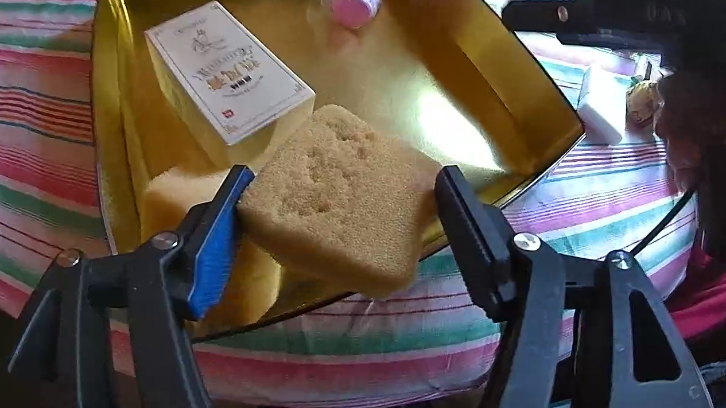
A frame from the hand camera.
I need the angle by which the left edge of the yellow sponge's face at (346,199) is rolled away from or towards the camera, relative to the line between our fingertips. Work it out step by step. Normal (right, down, forward): [0.19, -0.49, -0.85]
Line between the fingertips: [1.00, -0.01, 0.07]
Result: Towards the camera by 8 degrees.
